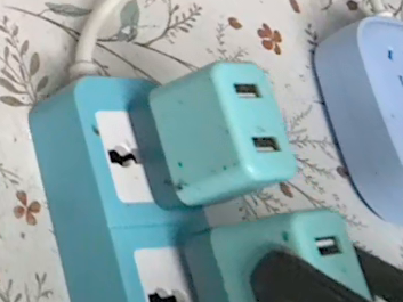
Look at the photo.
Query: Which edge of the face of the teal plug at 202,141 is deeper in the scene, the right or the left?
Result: The left edge
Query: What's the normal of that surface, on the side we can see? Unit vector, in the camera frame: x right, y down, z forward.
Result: (-0.62, 0.04, -0.78)
